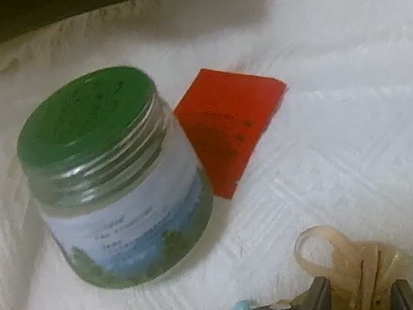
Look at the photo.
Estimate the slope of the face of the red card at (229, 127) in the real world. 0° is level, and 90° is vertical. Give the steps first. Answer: Normal (right, down, forward): (-0.27, -0.66, -0.70)
Up: (-0.23, -0.69, -0.68)
Result: 3 degrees.
